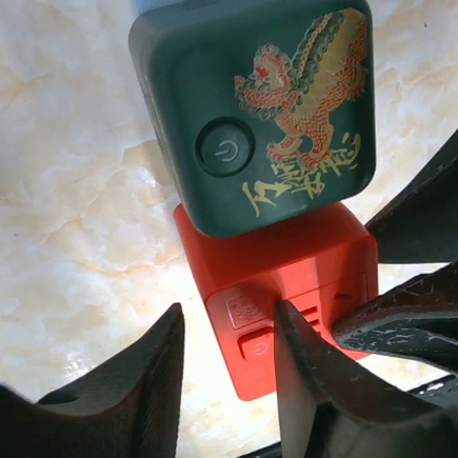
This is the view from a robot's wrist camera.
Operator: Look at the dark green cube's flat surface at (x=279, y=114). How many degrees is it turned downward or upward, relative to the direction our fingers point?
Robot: upward by 18 degrees
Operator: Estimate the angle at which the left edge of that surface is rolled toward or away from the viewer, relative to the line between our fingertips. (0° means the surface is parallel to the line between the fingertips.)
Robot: toward the viewer by 15 degrees
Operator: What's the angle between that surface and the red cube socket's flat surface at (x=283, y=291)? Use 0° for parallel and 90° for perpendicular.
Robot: 2 degrees
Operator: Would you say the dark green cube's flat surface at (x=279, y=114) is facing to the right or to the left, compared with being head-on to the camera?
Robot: to the right
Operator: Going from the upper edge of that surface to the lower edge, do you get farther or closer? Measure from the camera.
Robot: farther
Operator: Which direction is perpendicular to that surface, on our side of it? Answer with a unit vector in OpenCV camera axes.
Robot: x=0.26, y=0.46, z=-0.85
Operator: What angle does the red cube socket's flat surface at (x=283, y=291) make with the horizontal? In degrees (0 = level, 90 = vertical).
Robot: 4 degrees
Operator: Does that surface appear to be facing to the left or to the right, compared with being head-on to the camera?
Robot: to the right
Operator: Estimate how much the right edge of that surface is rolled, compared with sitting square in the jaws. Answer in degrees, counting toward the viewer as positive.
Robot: -14
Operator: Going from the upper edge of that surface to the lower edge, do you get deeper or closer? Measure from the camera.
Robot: deeper
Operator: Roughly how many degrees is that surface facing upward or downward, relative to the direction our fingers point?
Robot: upward by 20 degrees
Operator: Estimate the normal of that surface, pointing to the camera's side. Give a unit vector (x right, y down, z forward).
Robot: x=0.23, y=0.44, z=-0.87
